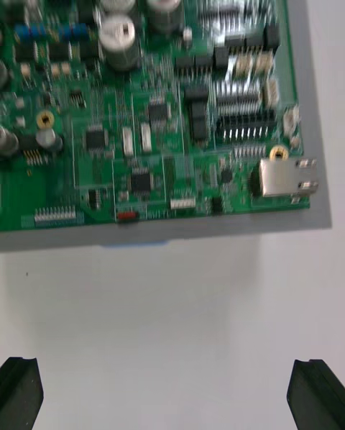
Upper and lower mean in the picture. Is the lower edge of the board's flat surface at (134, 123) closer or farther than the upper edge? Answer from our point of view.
closer
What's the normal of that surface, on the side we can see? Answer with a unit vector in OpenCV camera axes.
[-0.05, -0.11, -0.99]
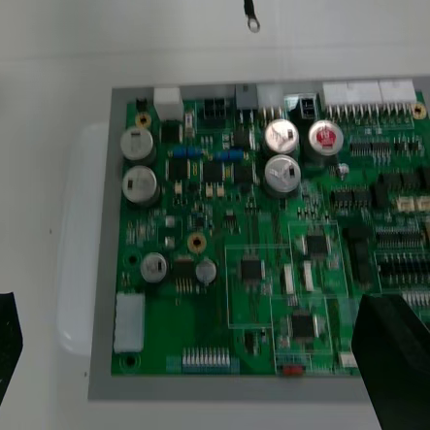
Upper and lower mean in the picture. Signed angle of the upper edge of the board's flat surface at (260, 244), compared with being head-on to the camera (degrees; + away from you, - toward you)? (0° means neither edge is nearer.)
5
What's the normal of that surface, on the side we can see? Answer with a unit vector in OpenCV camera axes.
[-0.02, -0.15, -0.99]
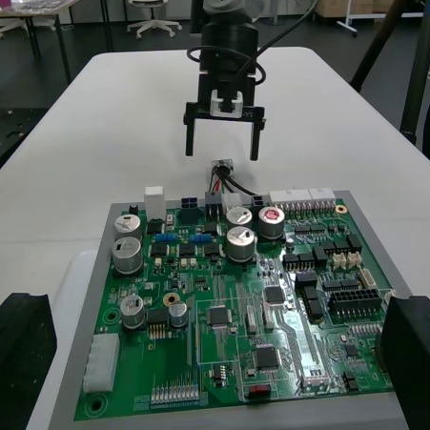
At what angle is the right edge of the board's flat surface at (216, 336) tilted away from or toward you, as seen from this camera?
toward me by 1°
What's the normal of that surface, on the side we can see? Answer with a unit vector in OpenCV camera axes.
[-0.02, -0.75, -0.66]
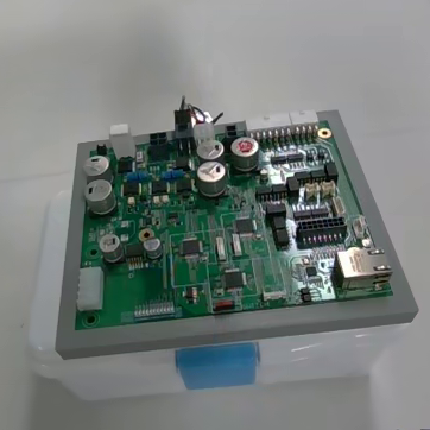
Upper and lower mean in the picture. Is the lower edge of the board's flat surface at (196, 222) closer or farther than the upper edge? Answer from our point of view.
closer
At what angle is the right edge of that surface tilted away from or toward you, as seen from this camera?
toward me by 7°
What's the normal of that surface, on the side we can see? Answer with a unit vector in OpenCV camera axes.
[-0.06, -0.61, -0.79]
